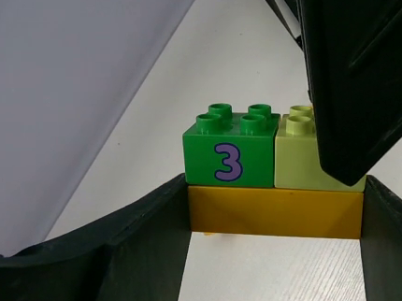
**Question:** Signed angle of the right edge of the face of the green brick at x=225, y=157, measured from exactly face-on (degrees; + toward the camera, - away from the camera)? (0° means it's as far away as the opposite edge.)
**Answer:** 15

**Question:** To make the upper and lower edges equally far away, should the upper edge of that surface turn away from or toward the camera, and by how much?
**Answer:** Turn it away from the camera by 21 deg.

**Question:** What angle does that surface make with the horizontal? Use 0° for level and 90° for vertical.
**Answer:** 46 deg.

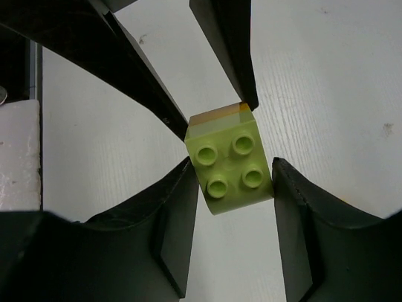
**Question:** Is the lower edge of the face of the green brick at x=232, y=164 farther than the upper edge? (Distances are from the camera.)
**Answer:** Yes.

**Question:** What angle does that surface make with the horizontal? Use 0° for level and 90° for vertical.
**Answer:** 32 deg.

